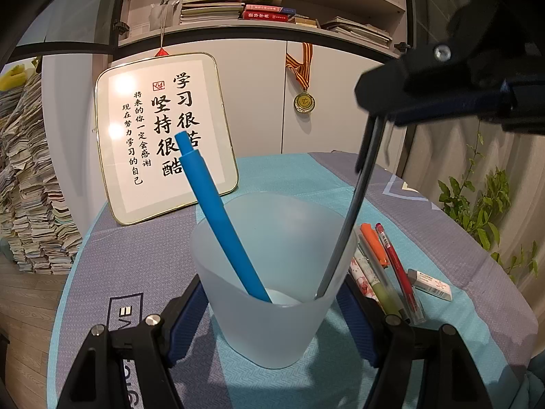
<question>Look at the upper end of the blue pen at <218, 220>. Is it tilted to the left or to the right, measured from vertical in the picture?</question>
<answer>to the left</answer>
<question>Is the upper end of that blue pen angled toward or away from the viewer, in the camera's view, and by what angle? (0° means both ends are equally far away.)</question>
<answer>19° toward the viewer</answer>
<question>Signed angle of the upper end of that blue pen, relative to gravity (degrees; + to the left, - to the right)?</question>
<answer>18</answer>
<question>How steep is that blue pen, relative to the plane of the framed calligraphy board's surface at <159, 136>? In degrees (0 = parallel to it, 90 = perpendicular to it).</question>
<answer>2°</answer>
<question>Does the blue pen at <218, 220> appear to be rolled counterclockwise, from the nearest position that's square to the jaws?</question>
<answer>yes</answer>
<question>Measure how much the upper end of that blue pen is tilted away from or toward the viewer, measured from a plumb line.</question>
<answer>19° away from the viewer</answer>
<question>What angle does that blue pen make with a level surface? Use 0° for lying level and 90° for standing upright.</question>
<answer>64°</answer>
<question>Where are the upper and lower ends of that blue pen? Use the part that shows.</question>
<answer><181, 132> and <263, 307></answer>
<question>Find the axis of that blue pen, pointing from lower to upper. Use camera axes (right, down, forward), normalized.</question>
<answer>(-0.34, -0.90, -0.29)</answer>
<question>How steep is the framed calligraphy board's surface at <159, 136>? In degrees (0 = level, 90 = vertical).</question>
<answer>64°</answer>
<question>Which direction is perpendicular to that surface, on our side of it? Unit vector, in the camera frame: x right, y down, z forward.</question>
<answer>(0.51, 0.05, -0.86)</answer>
